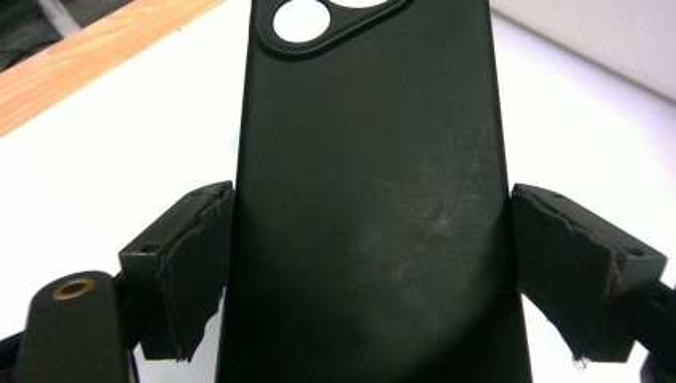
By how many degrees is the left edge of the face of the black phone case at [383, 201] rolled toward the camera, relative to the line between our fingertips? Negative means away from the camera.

0

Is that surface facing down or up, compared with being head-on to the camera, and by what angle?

9 deg up

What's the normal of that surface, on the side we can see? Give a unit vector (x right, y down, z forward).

[0.00, -0.19, -0.98]

